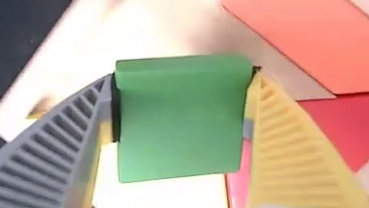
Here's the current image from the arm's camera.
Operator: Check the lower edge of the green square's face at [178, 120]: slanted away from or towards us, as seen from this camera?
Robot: Away.
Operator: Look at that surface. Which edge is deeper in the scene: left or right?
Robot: Right.
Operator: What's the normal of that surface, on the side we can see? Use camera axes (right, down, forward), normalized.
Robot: x=0.16, y=0.48, z=-0.86
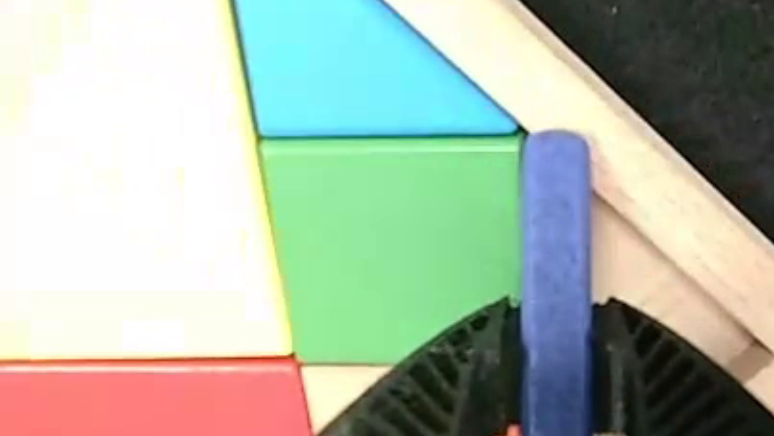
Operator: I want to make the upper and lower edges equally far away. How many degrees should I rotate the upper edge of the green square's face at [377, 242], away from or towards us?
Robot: Turn it away from us by 26 degrees.
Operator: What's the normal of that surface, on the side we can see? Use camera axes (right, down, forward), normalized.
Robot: x=-0.19, y=0.40, z=-0.90
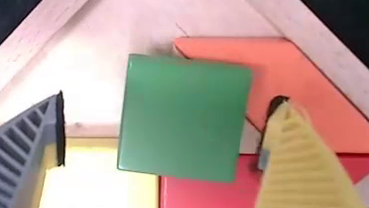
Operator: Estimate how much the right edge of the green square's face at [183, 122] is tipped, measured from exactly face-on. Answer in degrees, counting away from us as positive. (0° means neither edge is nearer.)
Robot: 7
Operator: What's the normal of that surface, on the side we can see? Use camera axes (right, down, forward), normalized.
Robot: x=0.12, y=0.31, z=-0.94
